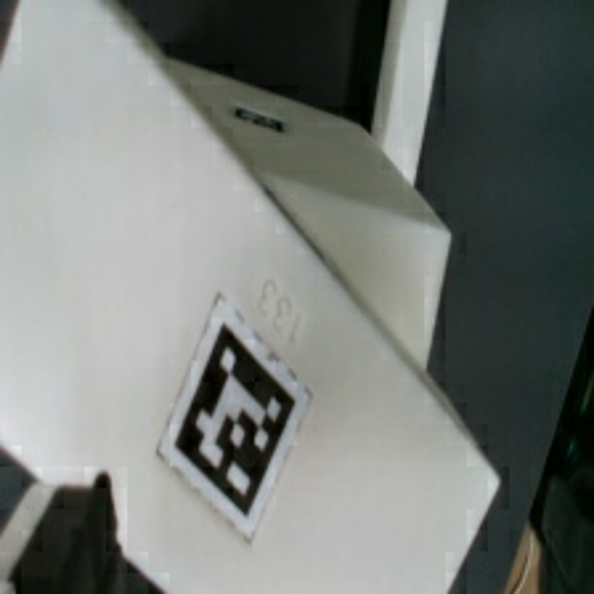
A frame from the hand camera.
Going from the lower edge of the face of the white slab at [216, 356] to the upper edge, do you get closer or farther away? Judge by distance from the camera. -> Closer.
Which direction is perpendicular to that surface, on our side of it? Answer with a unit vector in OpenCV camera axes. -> x=0.10, y=0.29, z=-0.95
